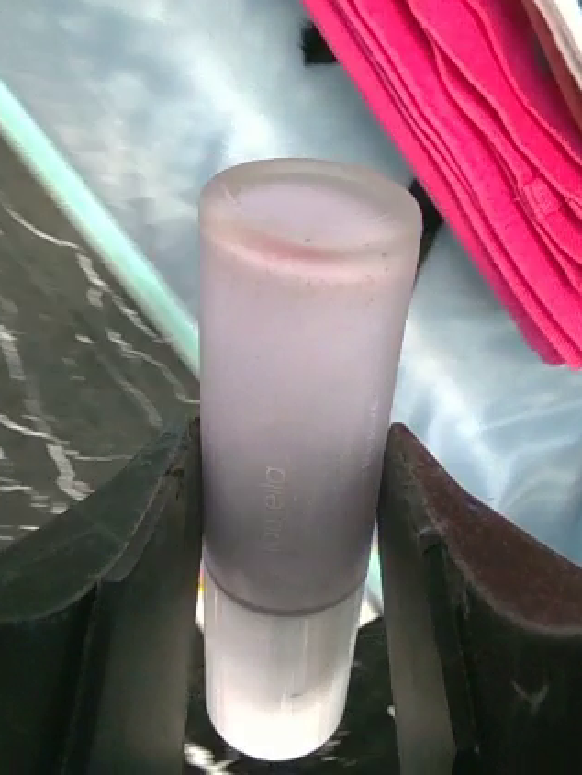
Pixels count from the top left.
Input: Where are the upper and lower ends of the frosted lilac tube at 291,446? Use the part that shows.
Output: 303,160 and 278,760
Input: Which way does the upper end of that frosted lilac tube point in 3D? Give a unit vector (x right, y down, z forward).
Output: x=0.03, y=-0.85, z=-0.52
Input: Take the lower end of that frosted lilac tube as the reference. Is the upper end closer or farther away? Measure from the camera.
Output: Closer.
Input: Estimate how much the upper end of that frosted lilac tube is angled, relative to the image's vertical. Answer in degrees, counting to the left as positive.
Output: -2
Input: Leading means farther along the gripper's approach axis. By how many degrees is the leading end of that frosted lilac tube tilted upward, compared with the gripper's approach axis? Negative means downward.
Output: 68
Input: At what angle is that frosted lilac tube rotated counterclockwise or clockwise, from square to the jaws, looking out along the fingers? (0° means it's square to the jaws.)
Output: CW by 2 degrees.
